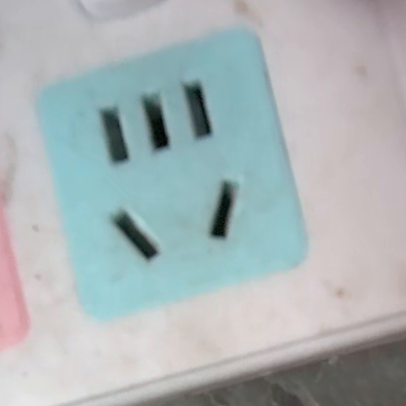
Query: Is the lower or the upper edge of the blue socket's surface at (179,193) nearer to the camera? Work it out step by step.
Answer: Normal (right, down, forward): [-0.12, -0.31, -0.94]
Result: the lower edge
